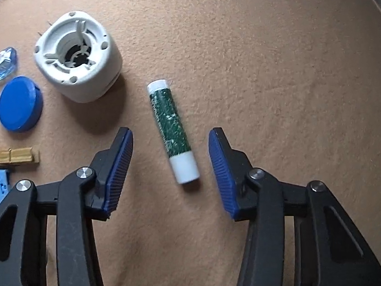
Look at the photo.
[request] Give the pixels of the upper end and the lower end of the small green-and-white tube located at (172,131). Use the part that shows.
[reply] (155,80) and (190,181)
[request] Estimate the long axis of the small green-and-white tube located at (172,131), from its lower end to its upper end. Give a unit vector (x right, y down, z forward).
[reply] x=-0.33, y=-0.94, z=0.09
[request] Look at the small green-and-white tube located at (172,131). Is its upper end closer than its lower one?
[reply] No.
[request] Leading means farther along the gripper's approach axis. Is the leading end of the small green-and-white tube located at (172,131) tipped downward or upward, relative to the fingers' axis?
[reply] Up.
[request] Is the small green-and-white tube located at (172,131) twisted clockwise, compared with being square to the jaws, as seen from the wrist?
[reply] No.
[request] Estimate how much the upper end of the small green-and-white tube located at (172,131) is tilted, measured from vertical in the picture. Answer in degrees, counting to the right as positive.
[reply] -19
